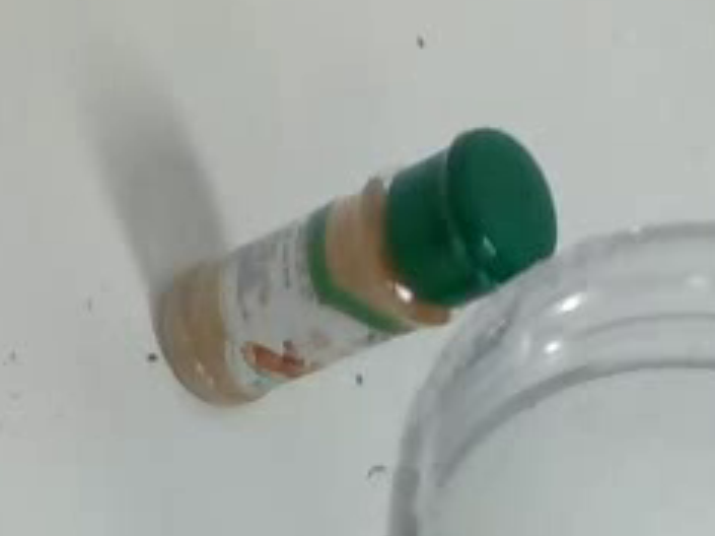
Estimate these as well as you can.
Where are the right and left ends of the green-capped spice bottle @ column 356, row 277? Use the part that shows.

column 549, row 189 and column 168, row 363

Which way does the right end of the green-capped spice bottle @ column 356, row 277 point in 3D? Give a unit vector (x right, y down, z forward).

[0.73, -0.33, -0.59]

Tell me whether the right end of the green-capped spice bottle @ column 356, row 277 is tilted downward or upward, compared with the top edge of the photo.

Up.

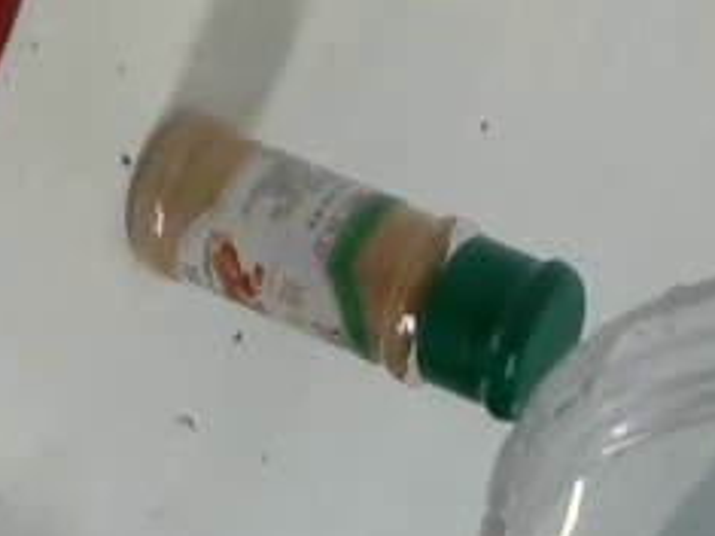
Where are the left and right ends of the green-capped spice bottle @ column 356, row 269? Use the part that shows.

column 134, row 172 and column 568, row 362

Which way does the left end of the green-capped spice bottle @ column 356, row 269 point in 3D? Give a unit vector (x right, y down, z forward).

[-0.82, -0.34, 0.46]

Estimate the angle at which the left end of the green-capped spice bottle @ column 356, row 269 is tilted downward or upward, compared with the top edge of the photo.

Up by 24°.

